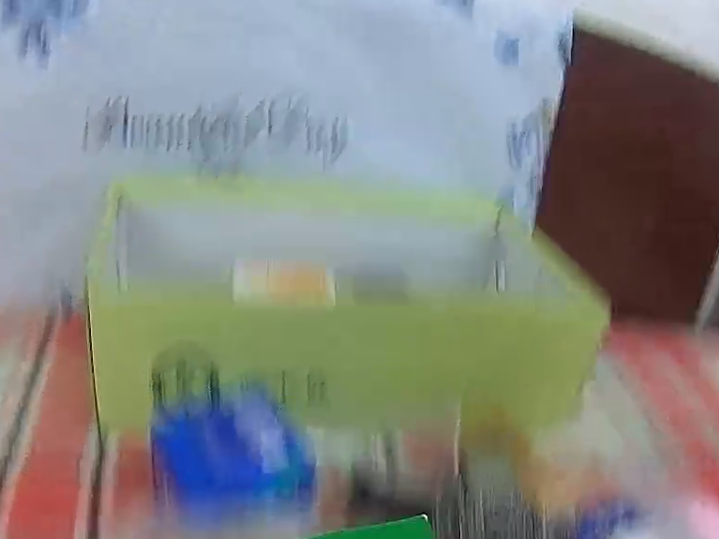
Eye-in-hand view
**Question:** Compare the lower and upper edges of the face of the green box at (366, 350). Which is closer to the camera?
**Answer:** upper

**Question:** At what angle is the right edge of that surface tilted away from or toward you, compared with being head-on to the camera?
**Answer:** 15 deg away

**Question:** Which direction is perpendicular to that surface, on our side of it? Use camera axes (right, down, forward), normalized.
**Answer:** [0.21, 0.45, -0.87]

